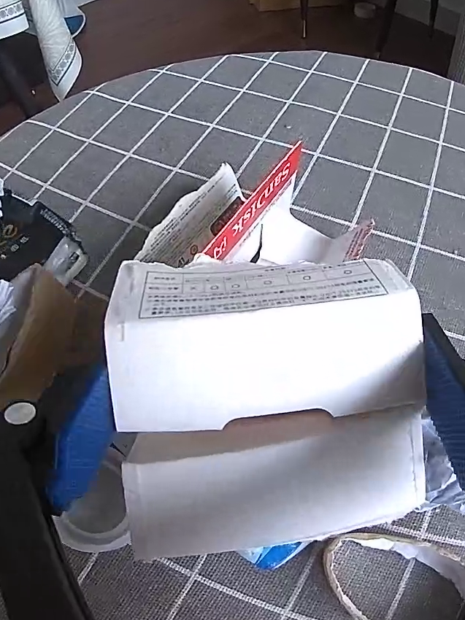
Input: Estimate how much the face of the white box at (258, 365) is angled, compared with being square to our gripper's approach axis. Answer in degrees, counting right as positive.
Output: 8
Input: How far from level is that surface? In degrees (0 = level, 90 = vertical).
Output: 33°
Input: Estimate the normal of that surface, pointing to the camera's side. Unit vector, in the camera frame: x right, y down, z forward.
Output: (0.04, 0.05, -1.00)
